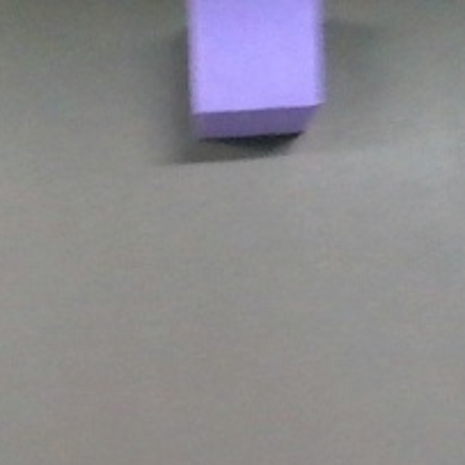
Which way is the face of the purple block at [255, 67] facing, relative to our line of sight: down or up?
up

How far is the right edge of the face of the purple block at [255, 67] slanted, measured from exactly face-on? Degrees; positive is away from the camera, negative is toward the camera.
3

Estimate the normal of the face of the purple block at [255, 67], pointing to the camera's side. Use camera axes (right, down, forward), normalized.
(0.03, -0.09, -1.00)

